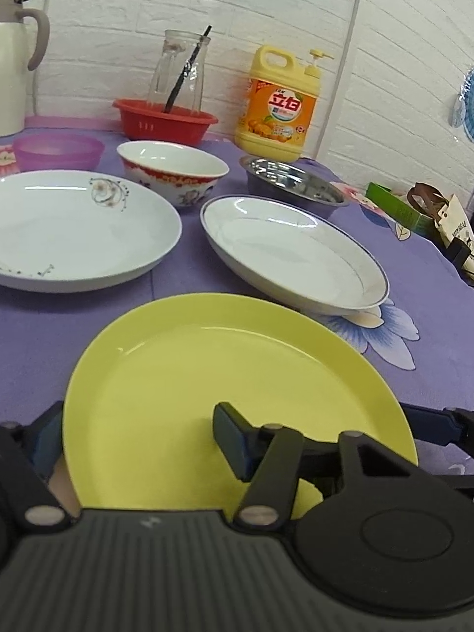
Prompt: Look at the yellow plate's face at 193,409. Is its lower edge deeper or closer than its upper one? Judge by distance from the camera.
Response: Closer

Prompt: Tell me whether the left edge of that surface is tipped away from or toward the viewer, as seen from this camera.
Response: Toward the viewer

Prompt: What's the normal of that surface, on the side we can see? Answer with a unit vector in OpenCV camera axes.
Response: (0.32, -0.74, -0.59)

